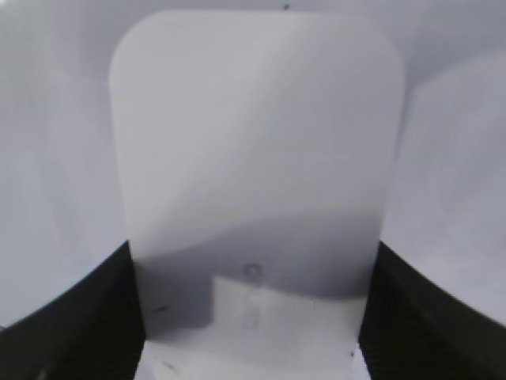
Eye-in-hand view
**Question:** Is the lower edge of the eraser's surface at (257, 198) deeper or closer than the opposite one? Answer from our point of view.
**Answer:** deeper

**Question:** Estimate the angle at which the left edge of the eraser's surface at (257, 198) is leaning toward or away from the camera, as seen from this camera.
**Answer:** 2° away

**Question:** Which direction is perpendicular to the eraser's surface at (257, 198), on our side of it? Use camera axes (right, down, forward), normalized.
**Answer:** [-0.04, 0.37, -0.93]

